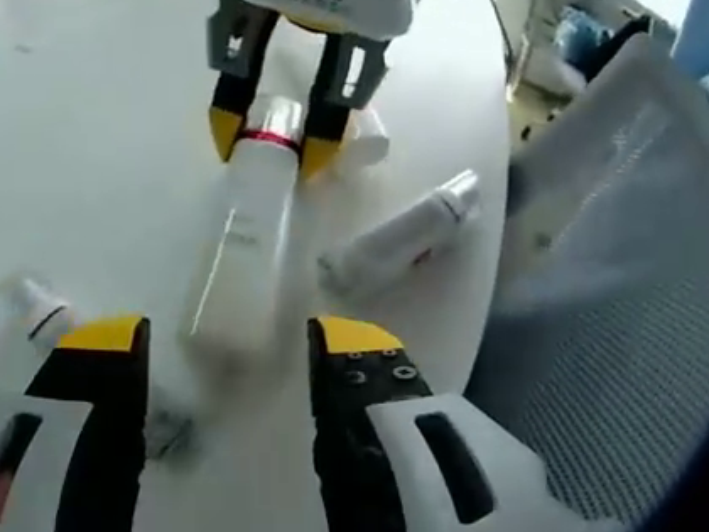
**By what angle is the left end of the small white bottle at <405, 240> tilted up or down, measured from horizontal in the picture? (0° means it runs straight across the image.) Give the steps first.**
Ends: left <326, 293>; right <479, 181>
Result: 36 degrees down.

